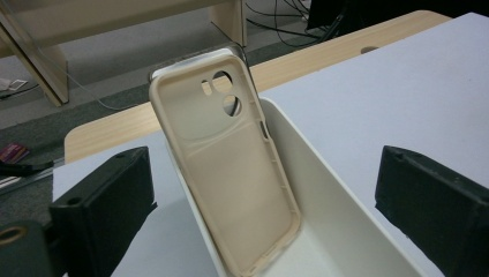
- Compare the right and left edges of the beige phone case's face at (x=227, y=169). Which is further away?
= the right edge
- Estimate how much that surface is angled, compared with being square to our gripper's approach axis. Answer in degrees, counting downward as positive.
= -21
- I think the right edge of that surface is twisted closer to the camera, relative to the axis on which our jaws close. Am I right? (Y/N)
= N
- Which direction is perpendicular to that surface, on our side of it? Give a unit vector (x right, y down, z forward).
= [0.54, -0.05, -0.84]
